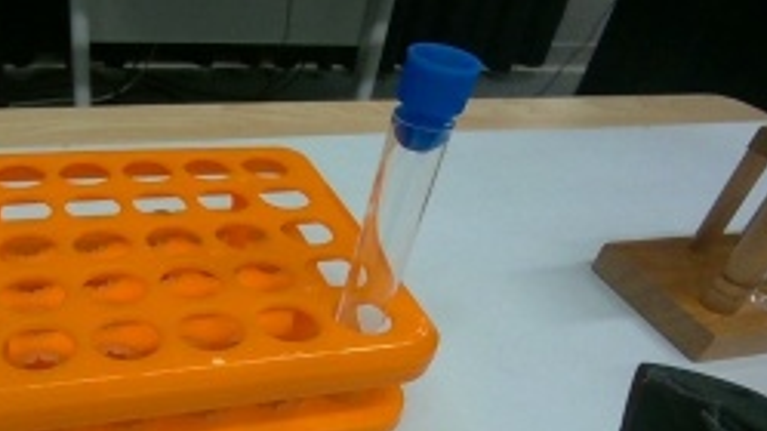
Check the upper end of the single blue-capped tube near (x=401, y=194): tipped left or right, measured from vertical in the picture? Right
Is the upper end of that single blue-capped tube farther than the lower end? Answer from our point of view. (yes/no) No
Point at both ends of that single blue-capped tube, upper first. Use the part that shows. (x=448, y=45) and (x=359, y=326)
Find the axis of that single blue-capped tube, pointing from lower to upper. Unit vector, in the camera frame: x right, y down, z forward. [0.24, -0.85, -0.47]
